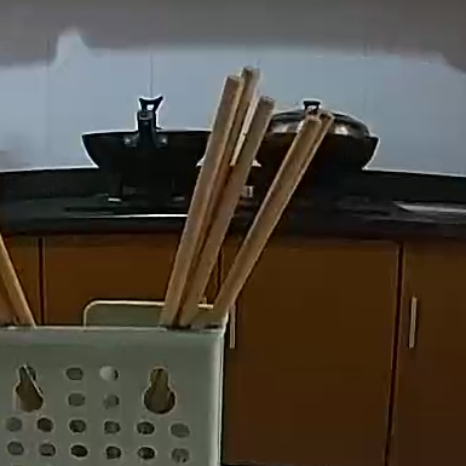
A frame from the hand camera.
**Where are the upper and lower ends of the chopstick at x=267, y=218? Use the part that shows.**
x=322, y=112 and x=213, y=325

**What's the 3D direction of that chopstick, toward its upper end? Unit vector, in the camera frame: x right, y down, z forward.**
(0.41, -0.85, -0.34)

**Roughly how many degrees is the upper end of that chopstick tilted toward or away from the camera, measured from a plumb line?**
16° toward

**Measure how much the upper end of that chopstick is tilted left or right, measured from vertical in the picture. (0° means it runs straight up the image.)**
27° right

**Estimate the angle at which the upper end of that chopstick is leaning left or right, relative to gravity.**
24° right

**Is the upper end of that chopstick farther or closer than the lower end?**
Closer

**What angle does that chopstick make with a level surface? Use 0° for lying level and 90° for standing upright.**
62°

